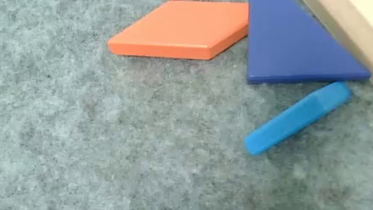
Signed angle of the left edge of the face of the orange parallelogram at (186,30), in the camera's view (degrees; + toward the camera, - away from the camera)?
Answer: -9
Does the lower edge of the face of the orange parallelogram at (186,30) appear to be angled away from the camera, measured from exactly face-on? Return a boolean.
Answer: False
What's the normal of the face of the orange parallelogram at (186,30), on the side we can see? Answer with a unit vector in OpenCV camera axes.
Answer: x=-0.10, y=-0.55, z=-0.83
